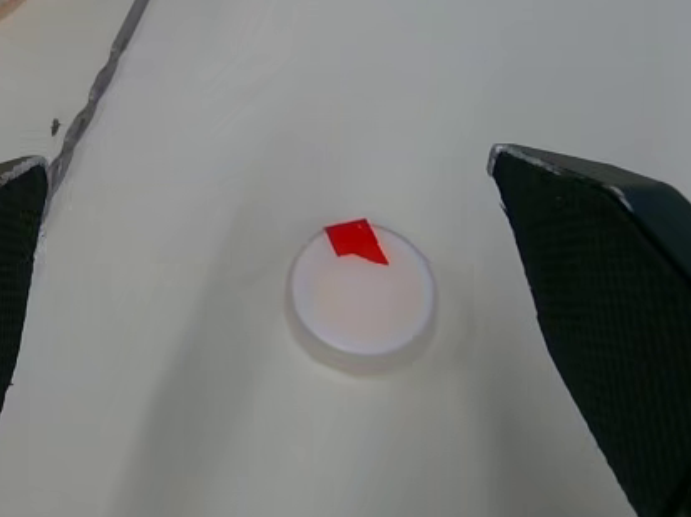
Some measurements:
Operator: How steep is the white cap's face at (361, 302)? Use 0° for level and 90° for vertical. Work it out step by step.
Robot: Normal (right, down, forward): x=0.07, y=-0.29, z=-0.95
Up: x=0.06, y=-0.48, z=-0.88
Result: 12°.
